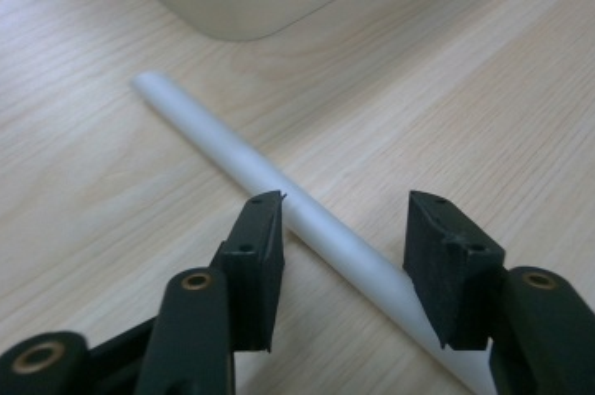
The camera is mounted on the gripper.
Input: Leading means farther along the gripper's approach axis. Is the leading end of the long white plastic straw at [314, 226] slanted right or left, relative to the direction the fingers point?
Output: Left
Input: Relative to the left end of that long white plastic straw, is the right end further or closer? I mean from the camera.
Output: Closer
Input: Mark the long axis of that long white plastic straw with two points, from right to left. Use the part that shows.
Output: [494, 390] and [143, 70]
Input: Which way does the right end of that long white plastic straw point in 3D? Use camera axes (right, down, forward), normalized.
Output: [0.70, 0.63, -0.33]
